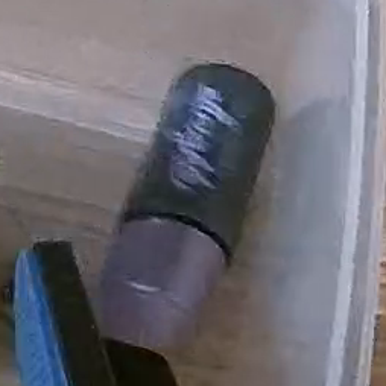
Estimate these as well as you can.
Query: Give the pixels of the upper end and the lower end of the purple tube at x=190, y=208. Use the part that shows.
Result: x=238, y=67 and x=136, y=347
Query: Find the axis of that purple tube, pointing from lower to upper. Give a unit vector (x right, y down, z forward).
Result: x=0.30, y=-0.83, z=0.47
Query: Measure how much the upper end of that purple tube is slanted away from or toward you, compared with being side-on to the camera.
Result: 28 degrees away from me
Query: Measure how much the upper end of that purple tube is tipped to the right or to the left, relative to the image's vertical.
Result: 20 degrees to the right
